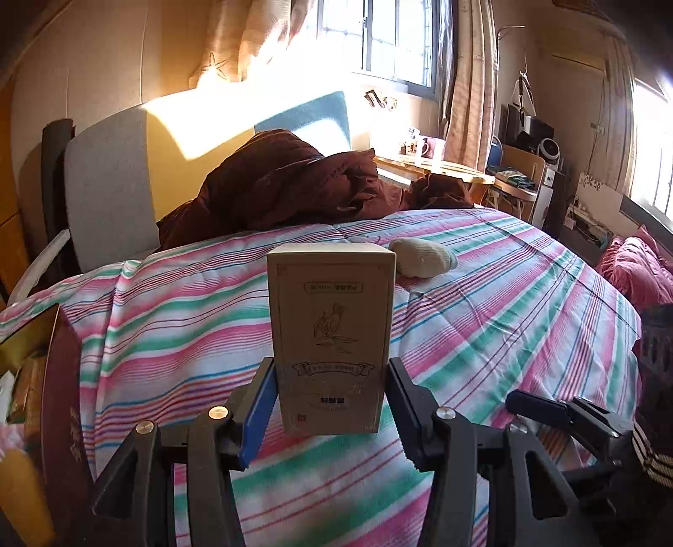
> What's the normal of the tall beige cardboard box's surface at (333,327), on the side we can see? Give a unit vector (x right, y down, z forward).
x=-0.01, y=0.21, z=-0.98
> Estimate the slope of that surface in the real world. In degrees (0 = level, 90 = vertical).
70 degrees
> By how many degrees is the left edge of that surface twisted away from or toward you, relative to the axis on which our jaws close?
2 degrees away from me
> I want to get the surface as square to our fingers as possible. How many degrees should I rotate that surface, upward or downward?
turn it 1 degree upward
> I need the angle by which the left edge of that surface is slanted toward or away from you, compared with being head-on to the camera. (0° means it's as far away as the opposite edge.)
1 degree away from me
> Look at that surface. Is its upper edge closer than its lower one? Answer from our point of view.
yes
